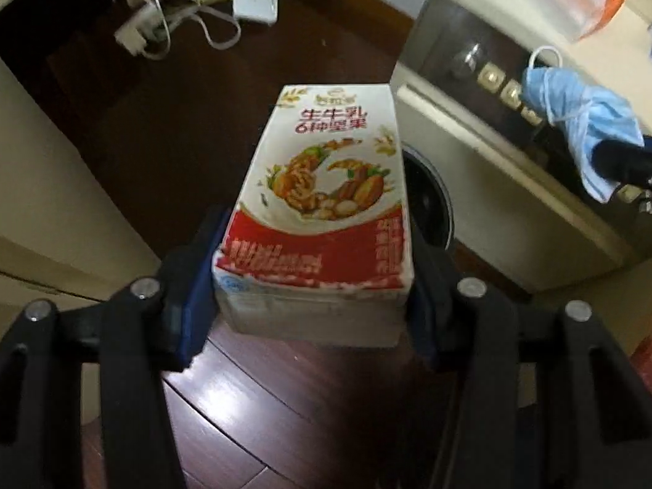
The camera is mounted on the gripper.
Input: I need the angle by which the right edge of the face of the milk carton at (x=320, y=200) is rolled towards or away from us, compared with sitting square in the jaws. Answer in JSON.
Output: {"direction": "towards", "degrees": 6}
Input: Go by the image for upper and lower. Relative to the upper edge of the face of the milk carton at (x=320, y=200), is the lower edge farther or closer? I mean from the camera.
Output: closer
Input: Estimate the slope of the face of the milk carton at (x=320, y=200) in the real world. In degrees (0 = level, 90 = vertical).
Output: 30 degrees
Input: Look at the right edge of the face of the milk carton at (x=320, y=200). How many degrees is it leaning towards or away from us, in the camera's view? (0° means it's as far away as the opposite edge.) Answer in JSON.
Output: {"direction": "towards", "degrees": 5}
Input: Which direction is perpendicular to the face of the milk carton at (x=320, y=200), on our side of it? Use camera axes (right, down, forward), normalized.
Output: (-0.05, -0.64, -0.77)
